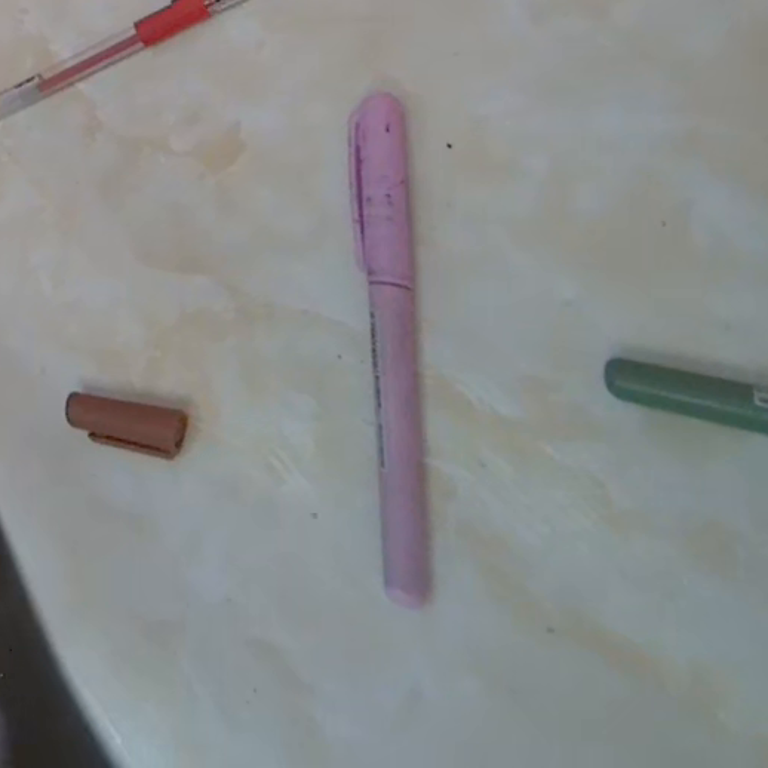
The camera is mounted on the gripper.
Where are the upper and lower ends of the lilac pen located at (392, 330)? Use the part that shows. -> (375, 92) and (413, 608)
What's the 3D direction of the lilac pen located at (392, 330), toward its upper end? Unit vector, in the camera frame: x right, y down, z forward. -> [0.04, -1.00, 0.08]
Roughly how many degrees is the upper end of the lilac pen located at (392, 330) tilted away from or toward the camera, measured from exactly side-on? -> 7 degrees away
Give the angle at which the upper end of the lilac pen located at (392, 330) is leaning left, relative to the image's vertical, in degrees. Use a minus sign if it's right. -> 4
